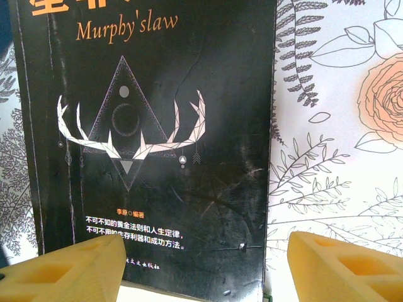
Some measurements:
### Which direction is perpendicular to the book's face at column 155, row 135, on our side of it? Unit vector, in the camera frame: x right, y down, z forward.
[-0.29, 0.14, -0.94]

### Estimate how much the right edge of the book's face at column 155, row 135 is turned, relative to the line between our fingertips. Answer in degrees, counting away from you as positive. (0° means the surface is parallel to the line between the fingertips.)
-17

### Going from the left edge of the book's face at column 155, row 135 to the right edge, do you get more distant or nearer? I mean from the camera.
nearer

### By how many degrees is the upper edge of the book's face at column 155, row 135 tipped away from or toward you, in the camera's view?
toward by 6°

